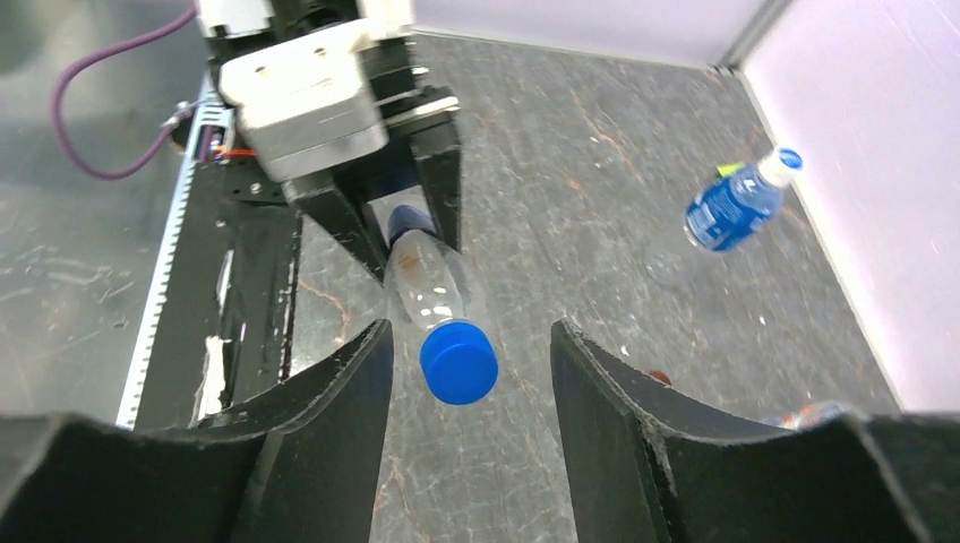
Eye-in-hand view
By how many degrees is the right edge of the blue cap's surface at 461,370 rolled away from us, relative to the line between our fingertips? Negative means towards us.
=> 3
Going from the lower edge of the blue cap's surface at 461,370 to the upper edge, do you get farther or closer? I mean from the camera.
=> closer
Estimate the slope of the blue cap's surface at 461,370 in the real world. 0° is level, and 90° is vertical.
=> 53 degrees
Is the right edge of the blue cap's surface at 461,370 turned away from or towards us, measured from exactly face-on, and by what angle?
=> away from us by 2 degrees
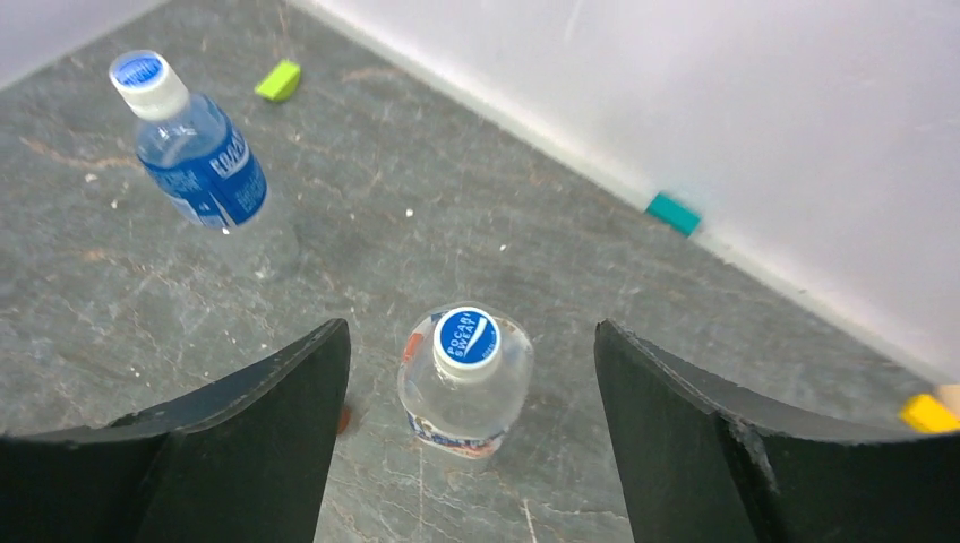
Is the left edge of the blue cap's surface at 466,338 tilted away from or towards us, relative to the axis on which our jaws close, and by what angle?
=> away from us by 5 degrees
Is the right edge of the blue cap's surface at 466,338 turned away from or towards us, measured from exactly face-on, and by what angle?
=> towards us by 6 degrees
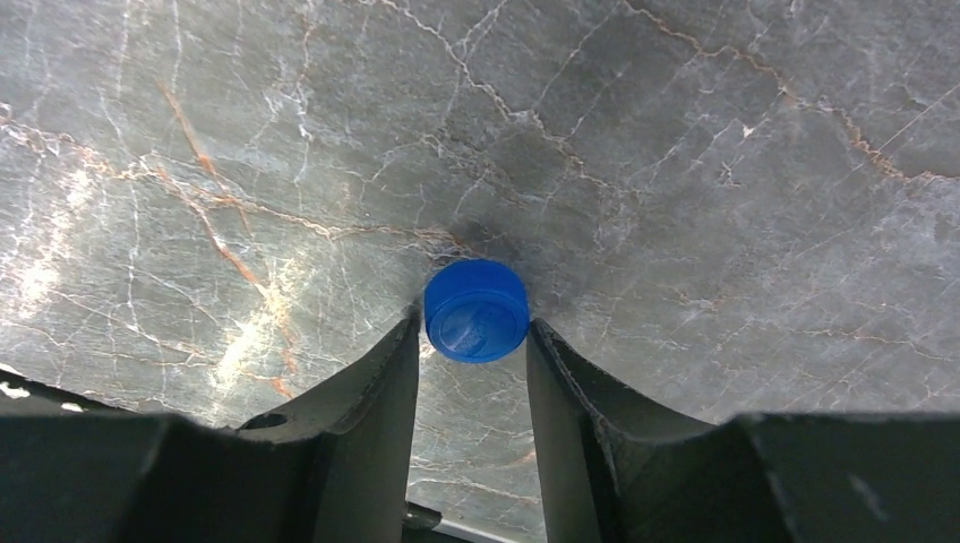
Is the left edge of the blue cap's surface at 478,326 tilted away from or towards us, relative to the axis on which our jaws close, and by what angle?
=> towards us by 7 degrees
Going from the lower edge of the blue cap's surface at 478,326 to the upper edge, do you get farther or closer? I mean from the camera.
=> closer
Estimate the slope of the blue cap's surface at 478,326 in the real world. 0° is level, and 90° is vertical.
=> 6 degrees
